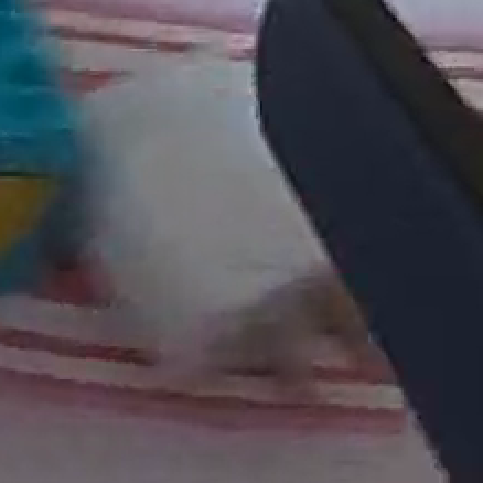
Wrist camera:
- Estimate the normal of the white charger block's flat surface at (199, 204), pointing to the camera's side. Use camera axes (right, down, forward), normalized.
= x=0.22, y=-0.57, z=-0.79
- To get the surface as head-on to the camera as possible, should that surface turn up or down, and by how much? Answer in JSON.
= {"turn": "down", "degrees": 37}
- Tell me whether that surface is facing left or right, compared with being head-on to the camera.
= right
